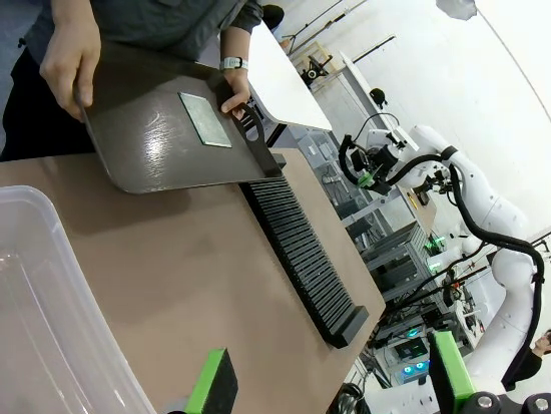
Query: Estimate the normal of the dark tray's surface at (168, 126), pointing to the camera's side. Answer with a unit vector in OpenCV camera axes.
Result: [0.75, -0.48, -0.45]
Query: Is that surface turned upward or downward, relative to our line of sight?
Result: upward
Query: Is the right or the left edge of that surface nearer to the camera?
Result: the left edge
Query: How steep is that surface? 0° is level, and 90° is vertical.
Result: 2°
